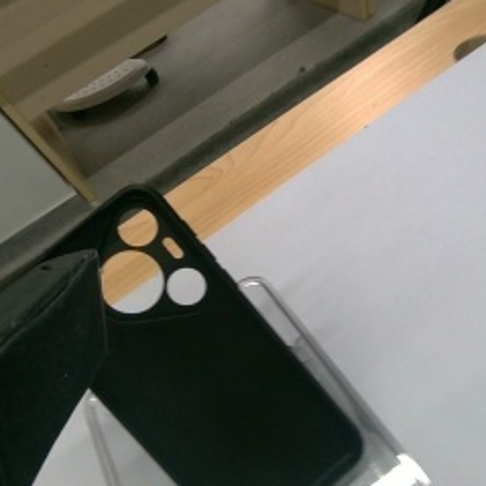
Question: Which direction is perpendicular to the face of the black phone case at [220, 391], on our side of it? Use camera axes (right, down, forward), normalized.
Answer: x=0.05, y=0.02, z=-1.00

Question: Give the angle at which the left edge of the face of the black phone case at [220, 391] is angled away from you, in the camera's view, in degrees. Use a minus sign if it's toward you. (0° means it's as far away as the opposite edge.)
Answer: 0

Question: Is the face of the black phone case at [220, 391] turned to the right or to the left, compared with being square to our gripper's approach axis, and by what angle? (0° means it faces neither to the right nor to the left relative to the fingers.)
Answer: 5° right

